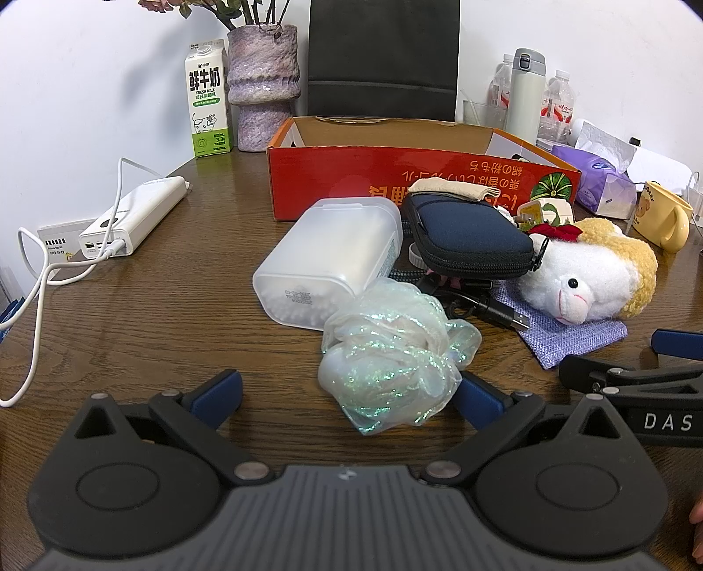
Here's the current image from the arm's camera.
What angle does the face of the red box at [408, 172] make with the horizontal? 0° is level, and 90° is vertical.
87 degrees
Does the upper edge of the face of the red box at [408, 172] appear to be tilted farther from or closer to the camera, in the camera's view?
closer
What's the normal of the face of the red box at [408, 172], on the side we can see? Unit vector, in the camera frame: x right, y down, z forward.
[0.06, 0.64, -0.77]
